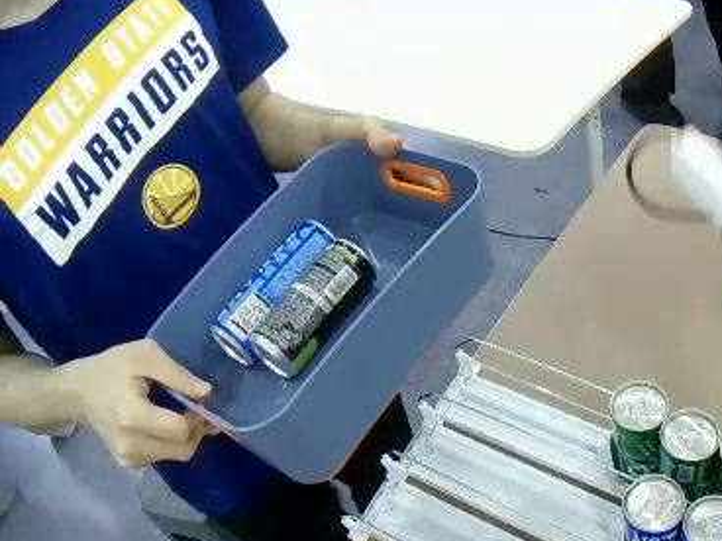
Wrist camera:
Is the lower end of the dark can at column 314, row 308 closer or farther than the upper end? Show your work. Ends: lower column 270, row 367; upper column 361, row 251
Axis, upper to lower (right, down, forward): x=-0.58, y=0.71, z=-0.40
Result: closer
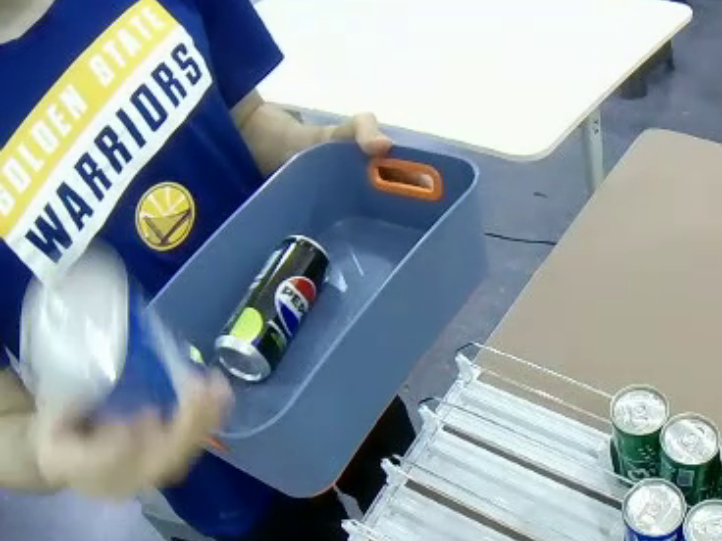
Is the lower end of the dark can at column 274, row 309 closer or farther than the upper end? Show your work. Ends: lower column 234, row 376; upper column 316, row 243
Axis, upper to lower (right, down, forward): x=-0.45, y=0.75, z=-0.48
Result: closer
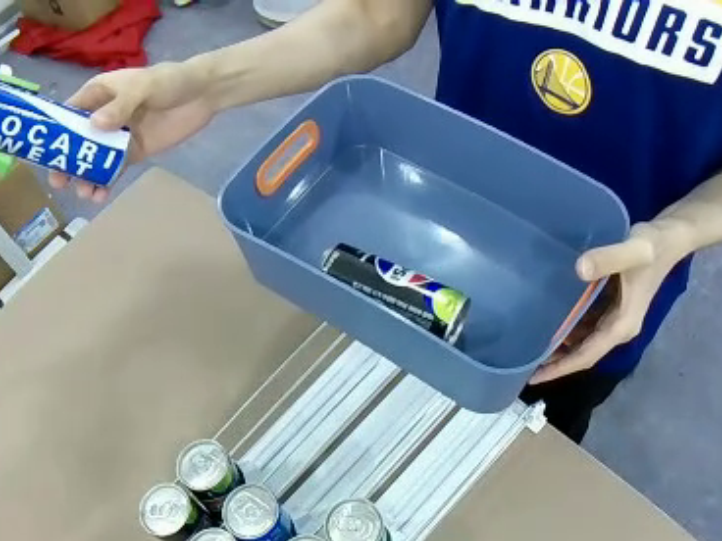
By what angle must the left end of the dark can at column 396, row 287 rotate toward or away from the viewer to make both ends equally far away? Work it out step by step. Ends: left column 325, row 254; right column 467, row 322
Axis, right to left (right, down, forward): x=-0.85, y=-0.40, z=0.33
Result: turn it 16 deg toward the viewer
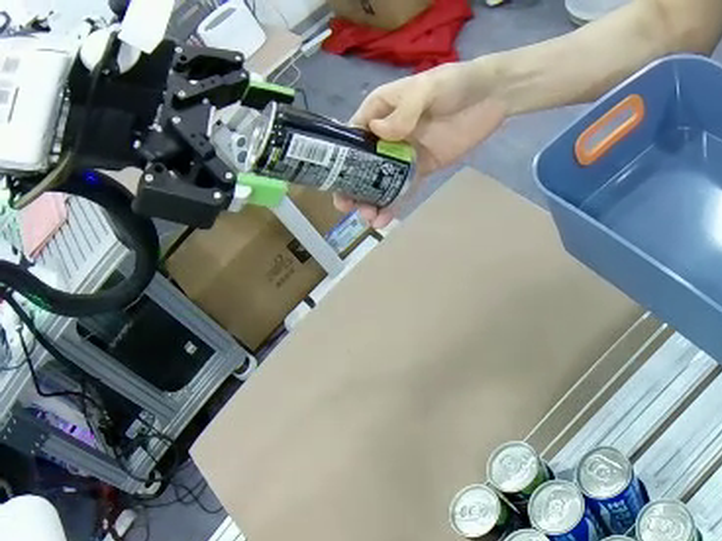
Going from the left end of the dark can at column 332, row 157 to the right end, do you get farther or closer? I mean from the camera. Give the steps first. Ends: right column 410, row 182; left column 254, row 134
Axis, left to right (right, down, forward): x=0.86, y=0.21, z=0.46
Result: farther
